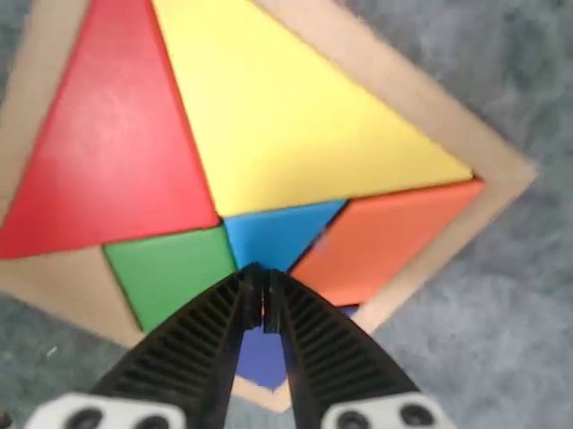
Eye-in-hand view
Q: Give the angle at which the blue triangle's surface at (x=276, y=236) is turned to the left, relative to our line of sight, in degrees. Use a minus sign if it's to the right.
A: 4
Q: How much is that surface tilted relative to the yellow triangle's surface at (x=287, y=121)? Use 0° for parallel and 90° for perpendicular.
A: 1 deg
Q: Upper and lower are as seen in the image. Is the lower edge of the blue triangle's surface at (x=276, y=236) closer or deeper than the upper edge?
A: deeper
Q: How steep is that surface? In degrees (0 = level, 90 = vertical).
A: 1 deg
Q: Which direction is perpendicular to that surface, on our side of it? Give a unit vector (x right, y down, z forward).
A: (-0.03, 0.49, -0.87)
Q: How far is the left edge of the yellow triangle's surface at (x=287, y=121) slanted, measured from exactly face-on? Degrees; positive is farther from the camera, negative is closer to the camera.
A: 2
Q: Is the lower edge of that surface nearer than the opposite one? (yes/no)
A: no
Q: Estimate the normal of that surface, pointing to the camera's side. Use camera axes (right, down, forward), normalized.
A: (-0.04, 0.48, -0.88)
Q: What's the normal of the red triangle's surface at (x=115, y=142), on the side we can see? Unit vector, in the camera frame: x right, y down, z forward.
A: (-0.04, 0.47, -0.88)
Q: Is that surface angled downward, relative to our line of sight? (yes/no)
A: yes
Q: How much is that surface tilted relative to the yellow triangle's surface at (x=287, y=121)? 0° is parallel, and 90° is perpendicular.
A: 1 deg
